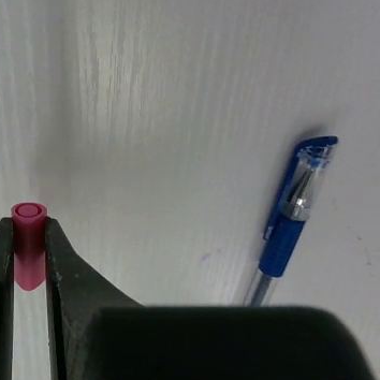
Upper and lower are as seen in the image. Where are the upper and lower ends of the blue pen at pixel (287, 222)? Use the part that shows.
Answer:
(321, 133) and (254, 308)
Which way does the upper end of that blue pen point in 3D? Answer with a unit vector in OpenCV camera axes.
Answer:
x=0.20, y=-0.86, z=-0.46
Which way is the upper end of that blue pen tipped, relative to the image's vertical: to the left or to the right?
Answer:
right
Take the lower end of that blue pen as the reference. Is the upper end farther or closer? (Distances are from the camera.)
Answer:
closer
